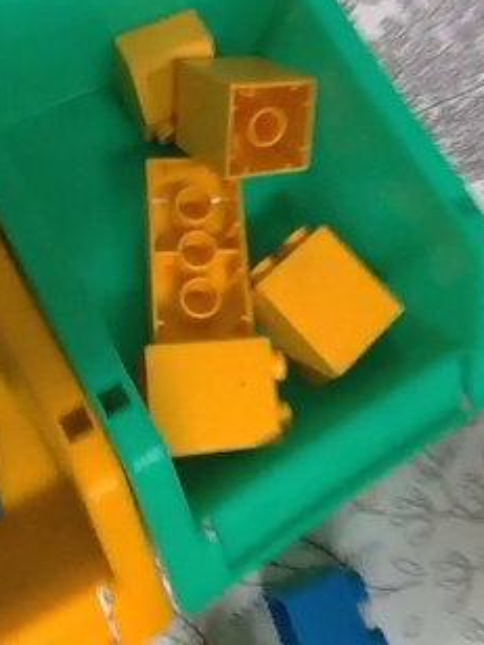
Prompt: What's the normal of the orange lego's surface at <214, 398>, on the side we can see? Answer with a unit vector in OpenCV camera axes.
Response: x=0.20, y=-0.23, z=-0.95

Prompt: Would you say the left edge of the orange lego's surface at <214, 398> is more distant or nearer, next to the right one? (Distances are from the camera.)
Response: Nearer.

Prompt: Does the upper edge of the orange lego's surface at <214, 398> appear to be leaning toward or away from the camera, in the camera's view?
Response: Away from the camera.

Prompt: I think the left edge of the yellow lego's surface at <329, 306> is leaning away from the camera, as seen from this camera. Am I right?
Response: No.

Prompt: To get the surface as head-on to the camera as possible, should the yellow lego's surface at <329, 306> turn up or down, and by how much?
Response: Turn it 13 degrees down.

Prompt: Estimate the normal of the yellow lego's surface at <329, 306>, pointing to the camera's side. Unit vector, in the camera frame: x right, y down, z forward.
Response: x=0.17, y=-0.20, z=-0.97

